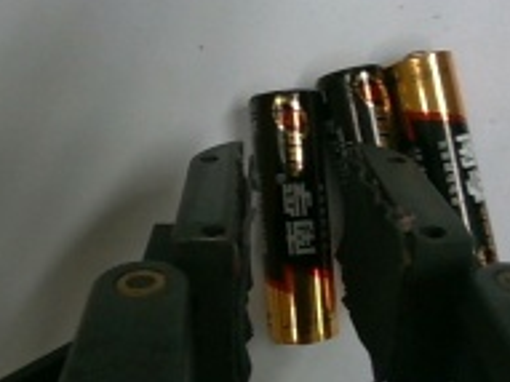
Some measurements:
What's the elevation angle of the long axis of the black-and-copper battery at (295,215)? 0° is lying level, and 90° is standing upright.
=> 0°.
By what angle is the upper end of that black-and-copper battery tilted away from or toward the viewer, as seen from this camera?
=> Toward by 4°.
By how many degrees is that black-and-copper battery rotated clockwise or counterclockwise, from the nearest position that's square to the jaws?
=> CCW by 6°.
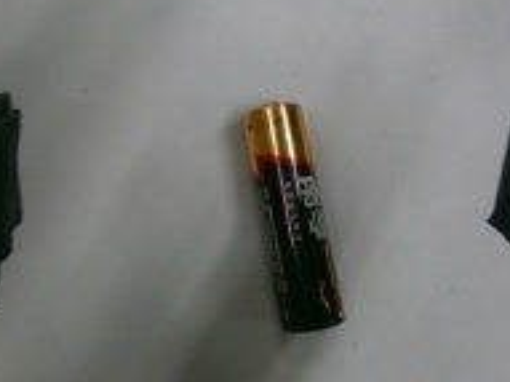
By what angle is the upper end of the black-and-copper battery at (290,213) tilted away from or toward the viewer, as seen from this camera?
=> 0°.
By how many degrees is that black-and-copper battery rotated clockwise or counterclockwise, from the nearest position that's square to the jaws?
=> CCW by 13°.
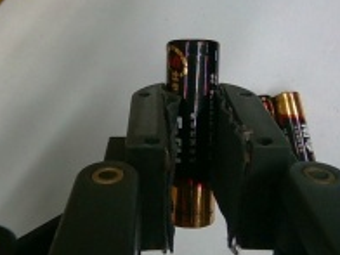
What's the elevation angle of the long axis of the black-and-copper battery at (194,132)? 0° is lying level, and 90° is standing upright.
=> 23°.
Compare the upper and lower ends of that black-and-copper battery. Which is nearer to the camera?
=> Upper.
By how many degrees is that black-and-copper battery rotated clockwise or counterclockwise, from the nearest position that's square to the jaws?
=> CW by 1°.
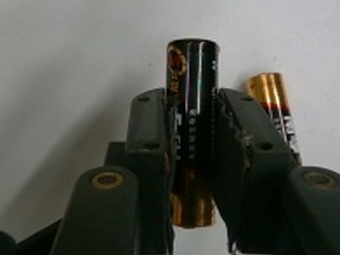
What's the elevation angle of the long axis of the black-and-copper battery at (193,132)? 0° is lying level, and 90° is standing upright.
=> 13°.
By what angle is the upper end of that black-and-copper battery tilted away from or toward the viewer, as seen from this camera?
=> Toward by 3°.
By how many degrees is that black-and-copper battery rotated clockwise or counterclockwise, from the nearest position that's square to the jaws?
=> 0°.
